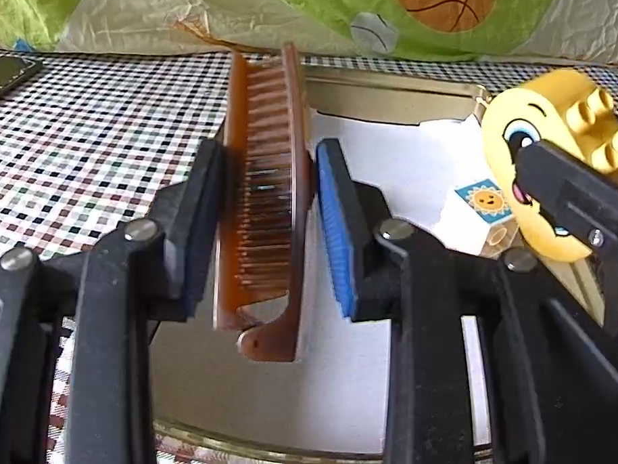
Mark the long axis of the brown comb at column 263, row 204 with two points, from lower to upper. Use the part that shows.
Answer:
column 258, row 361 and column 268, row 44
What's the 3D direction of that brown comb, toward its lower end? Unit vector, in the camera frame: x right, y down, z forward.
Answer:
(0.01, 0.98, -0.19)
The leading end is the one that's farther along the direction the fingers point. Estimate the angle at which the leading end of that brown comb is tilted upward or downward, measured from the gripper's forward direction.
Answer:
Up by 38 degrees
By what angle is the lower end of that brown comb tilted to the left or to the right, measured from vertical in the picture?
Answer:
Left by 2 degrees
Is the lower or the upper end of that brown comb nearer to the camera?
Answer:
Lower
